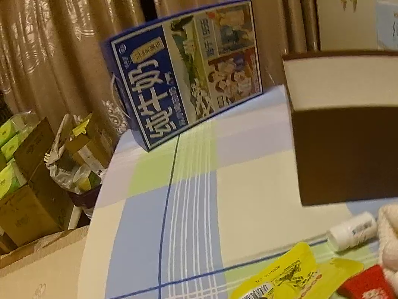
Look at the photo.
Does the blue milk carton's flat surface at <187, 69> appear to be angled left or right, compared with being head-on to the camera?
right
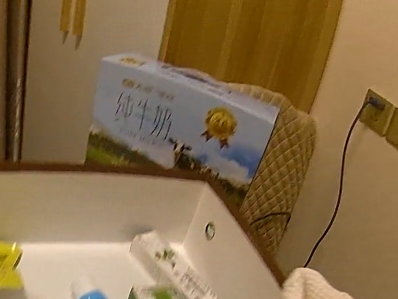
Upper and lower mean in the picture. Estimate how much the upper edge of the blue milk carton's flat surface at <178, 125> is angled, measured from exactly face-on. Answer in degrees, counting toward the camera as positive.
12
